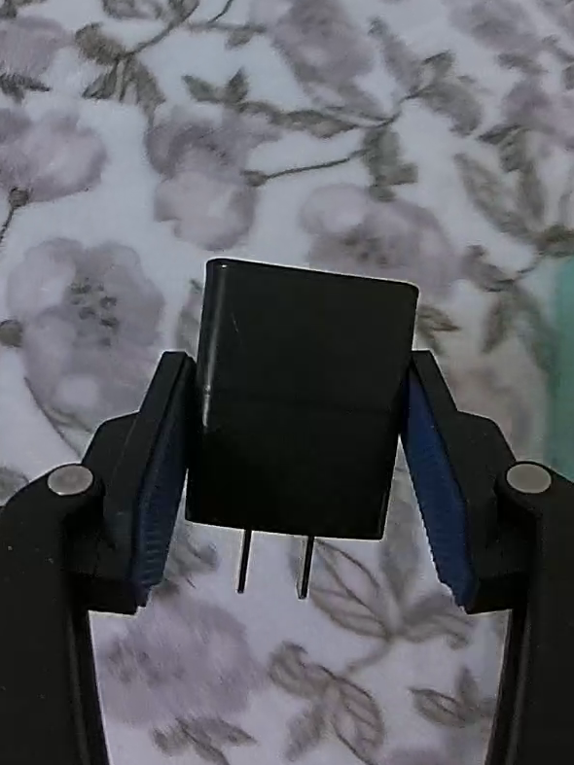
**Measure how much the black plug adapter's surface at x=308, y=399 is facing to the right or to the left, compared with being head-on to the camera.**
7 deg right

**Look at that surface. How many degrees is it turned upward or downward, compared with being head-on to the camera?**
0 deg

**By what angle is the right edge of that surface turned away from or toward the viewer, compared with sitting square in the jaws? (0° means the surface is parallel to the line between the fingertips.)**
5 deg away

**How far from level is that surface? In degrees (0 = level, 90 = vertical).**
13 deg

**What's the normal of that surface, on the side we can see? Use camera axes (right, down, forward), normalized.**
x=0.09, y=-0.03, z=-1.00

